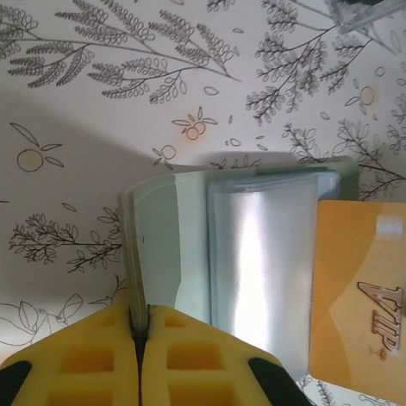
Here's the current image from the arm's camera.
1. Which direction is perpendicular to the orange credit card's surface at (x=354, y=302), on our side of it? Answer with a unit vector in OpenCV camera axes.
(-0.36, 0.09, -0.93)
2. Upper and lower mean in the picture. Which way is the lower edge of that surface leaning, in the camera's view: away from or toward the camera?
Away.
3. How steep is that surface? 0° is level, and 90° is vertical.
51°.
